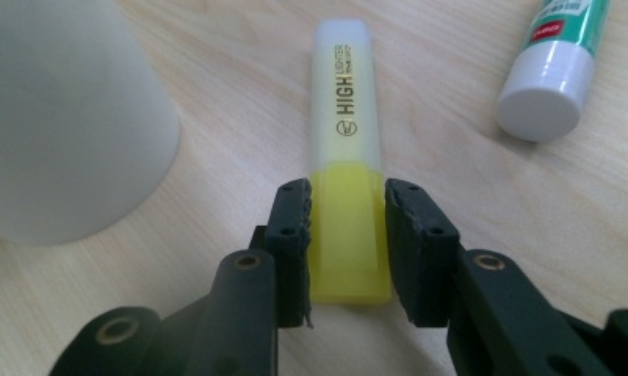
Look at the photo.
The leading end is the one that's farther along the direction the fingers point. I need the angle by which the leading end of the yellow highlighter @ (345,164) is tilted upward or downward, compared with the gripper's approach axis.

47° up

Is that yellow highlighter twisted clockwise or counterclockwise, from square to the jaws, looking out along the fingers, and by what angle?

0°

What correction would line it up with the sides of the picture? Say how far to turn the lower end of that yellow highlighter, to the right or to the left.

turn it 2° left

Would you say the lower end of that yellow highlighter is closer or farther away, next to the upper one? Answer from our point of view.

closer

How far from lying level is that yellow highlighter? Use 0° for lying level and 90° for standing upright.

3°

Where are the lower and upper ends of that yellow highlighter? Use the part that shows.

(350,303) and (339,19)

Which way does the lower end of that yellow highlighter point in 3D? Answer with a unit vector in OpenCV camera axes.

[0.00, 0.90, -0.44]

